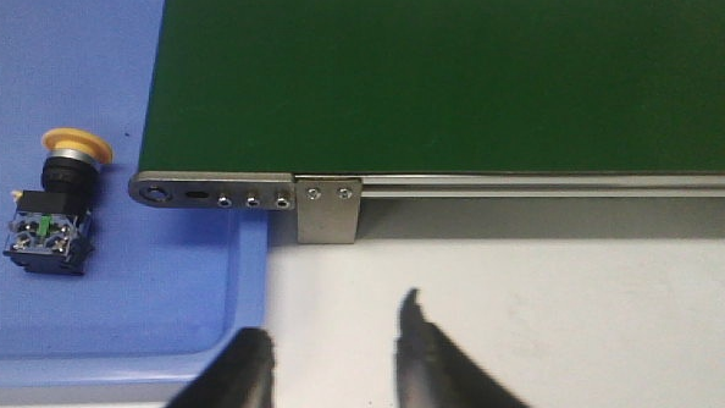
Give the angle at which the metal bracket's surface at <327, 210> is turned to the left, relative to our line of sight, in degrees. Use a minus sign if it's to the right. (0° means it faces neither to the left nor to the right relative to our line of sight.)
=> -4
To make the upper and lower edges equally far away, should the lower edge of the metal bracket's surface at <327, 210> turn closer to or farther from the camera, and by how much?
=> turn it 62 degrees closer to the camera
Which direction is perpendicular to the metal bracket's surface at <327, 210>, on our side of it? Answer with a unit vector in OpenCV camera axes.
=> [0.06, 0.87, -0.48]
